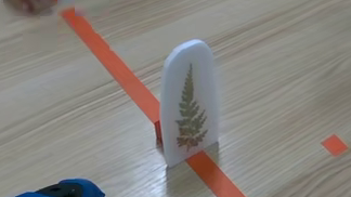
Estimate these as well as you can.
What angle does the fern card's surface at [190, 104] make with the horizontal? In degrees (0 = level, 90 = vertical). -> 85°
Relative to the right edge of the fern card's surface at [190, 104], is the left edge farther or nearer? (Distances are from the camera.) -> nearer
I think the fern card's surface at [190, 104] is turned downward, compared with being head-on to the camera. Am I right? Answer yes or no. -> yes
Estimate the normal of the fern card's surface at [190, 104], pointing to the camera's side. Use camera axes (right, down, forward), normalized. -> [0.51, 0.53, -0.68]
